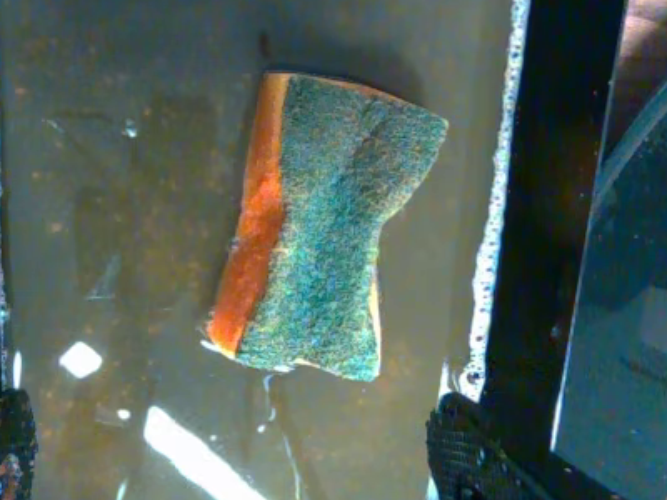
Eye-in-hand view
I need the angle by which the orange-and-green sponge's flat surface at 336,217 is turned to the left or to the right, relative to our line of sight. to the right by 16°
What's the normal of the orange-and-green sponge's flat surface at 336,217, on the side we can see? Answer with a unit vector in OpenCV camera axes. (0.27, 0.19, -0.94)
